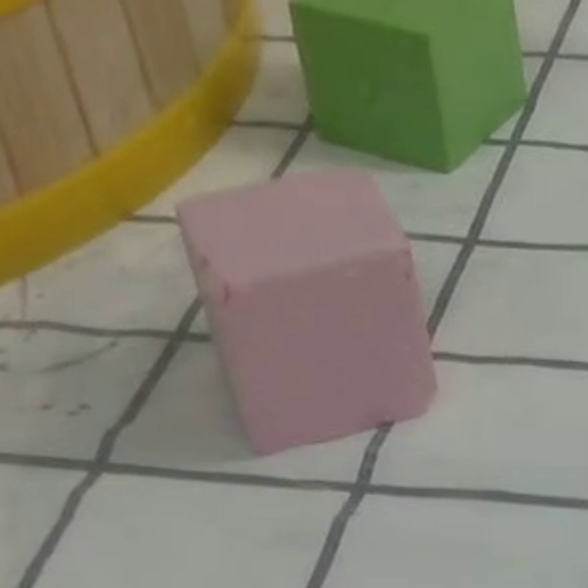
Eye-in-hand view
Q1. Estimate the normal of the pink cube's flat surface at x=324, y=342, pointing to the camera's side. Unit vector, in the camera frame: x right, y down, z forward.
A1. [0.19, 0.51, -0.84]

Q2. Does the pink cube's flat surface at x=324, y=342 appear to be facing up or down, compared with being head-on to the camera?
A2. down

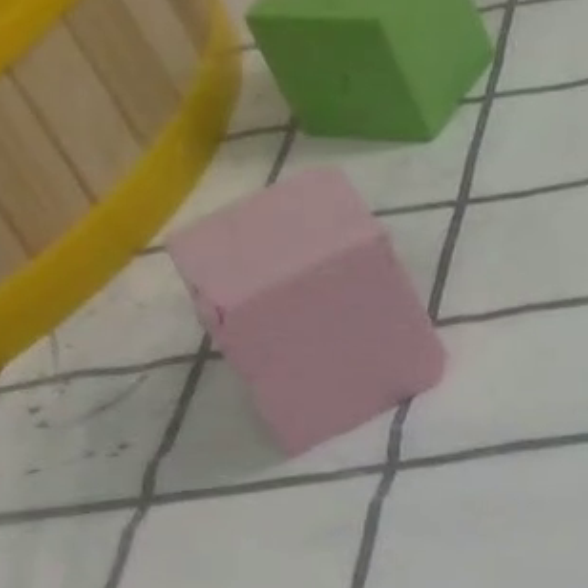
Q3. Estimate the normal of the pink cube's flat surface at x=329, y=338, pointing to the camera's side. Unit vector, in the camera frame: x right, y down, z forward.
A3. [0.26, 0.48, -0.84]

